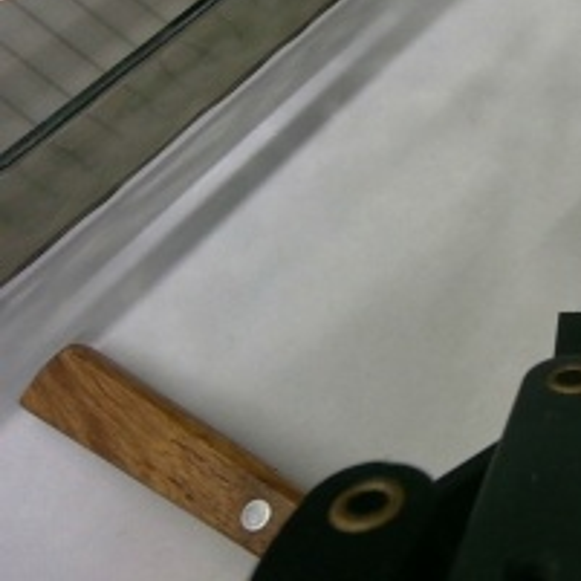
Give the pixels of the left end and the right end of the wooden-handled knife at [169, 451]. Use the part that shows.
[41, 367] and [282, 527]
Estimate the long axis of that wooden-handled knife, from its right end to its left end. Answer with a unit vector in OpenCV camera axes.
x=-0.72, y=-0.49, z=0.49
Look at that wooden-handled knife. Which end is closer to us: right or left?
Right.
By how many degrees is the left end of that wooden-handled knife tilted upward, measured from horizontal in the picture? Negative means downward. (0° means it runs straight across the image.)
33
